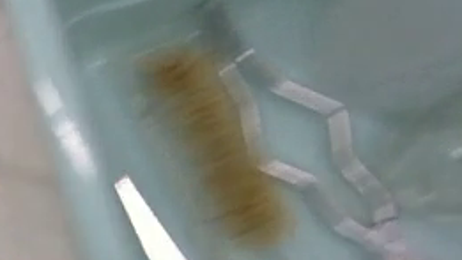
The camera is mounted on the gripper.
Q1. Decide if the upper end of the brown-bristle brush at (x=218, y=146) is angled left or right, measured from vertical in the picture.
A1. Left

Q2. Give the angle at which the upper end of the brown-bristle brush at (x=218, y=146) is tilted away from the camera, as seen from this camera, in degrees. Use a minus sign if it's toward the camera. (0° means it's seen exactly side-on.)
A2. 3

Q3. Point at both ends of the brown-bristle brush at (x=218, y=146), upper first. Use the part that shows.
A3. (x=172, y=48) and (x=265, y=247)

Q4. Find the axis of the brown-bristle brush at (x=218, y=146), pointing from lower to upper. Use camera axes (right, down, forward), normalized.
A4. x=-0.39, y=-0.92, z=0.06

